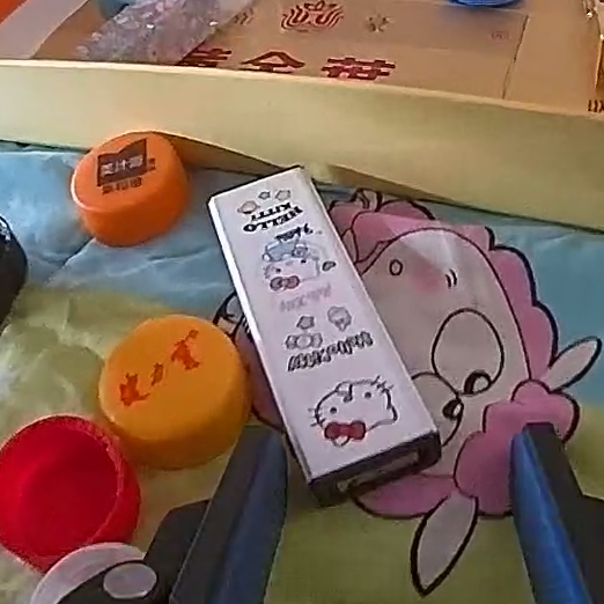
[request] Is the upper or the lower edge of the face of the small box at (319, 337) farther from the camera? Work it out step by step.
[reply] Normal (right, down, forward): [-0.20, -0.58, -0.79]
Result: The upper edge.
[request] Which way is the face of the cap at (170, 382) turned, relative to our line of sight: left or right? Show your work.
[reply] Normal (right, down, forward): [-0.16, -0.57, -0.80]
Result: Left.
